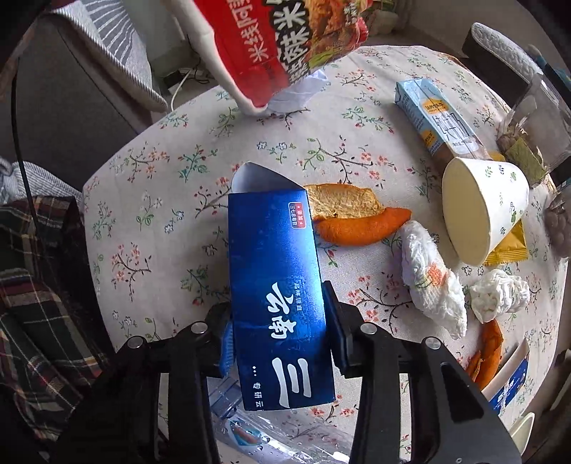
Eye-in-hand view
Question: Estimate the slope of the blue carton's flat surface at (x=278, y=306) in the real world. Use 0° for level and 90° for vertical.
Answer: 8 degrees

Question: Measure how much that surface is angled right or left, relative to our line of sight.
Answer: 1 degree right

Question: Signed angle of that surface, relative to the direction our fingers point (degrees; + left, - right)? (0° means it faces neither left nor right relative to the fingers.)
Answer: -3

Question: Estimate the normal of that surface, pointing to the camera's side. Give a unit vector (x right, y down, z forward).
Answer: x=0.05, y=-0.32, z=-0.95

